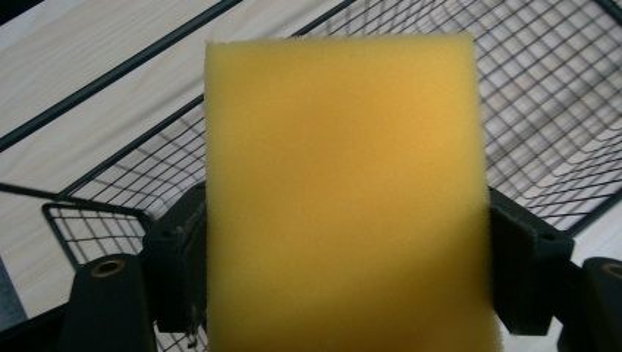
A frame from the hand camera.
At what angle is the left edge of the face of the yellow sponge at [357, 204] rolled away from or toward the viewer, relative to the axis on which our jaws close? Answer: 1 deg toward
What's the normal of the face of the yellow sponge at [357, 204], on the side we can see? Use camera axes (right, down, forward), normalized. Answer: (0.02, -0.04, -1.00)
